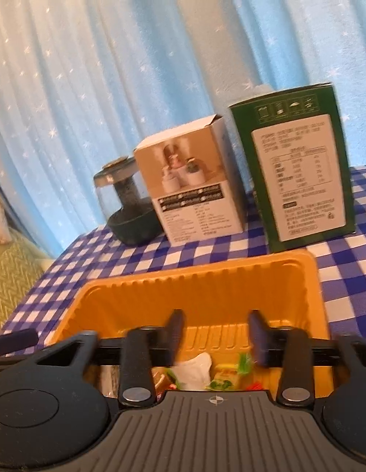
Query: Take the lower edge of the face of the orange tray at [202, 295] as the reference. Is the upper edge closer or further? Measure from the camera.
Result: closer
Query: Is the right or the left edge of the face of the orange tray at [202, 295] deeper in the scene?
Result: left
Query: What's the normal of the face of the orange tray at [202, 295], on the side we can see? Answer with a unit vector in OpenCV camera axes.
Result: (-0.33, 0.35, -0.87)
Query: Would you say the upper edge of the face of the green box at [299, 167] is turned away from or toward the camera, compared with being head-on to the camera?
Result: toward
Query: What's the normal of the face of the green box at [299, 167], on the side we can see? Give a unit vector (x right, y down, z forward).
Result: (-0.15, 0.49, -0.86)
